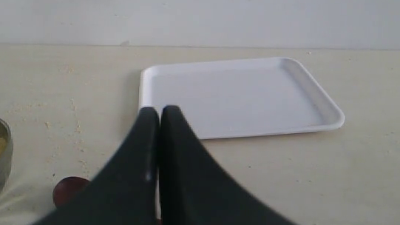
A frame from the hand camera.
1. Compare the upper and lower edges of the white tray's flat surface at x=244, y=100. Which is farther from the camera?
upper
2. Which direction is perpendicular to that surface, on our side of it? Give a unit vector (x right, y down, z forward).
(-0.01, -0.82, -0.58)
